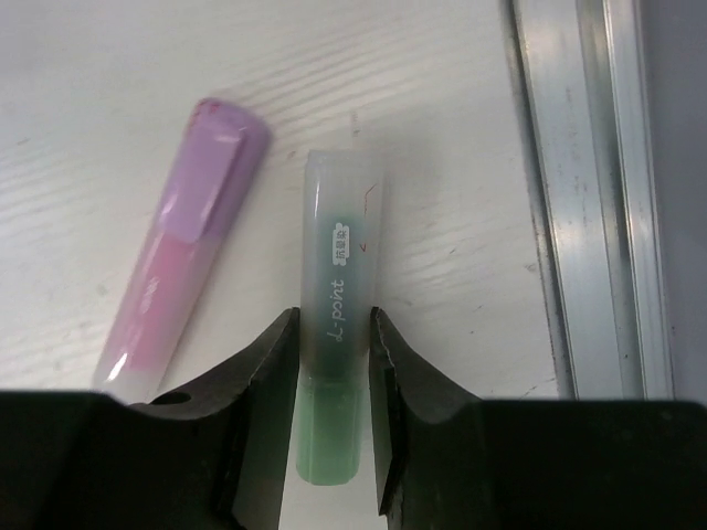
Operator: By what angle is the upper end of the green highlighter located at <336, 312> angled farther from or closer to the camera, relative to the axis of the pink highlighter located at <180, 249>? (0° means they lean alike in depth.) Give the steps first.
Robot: Ends: upper <349, 151>; lower <322, 484>
Axis, lower to upper (right, down, forward): [0.08, -0.98, -0.16]
Other ends: upper <236, 106>; lower <121, 400>
Other axis, lower to upper: [0.47, -0.82, -0.33]
Result: 10° farther from the camera
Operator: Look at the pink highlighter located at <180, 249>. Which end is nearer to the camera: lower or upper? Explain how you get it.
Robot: Ends: lower <121, 400>; upper <236, 106>
Axis, upper to lower (right, down, forward): [-0.47, 0.82, 0.33]
Result: the upper end
